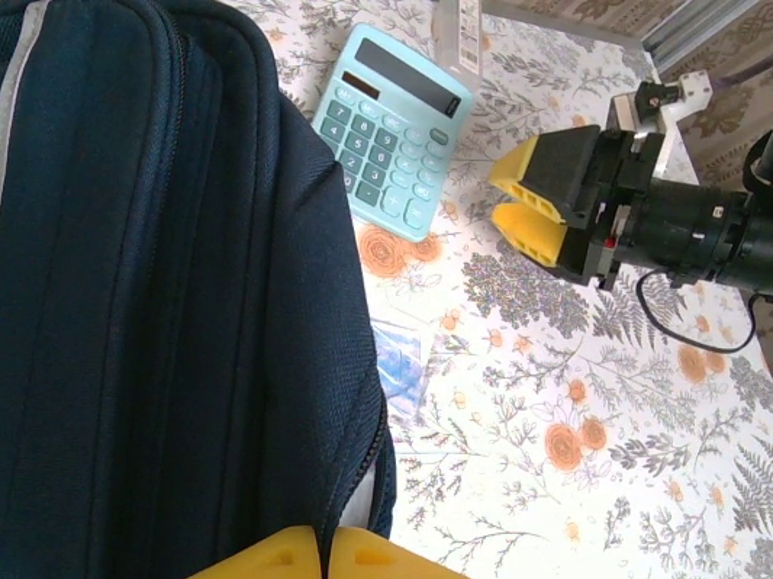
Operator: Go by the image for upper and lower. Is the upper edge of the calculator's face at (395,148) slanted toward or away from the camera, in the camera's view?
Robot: away
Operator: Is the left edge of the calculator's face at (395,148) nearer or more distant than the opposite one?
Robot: nearer
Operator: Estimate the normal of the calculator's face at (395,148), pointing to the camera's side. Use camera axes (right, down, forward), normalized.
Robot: x=0.49, y=-0.22, z=-0.84
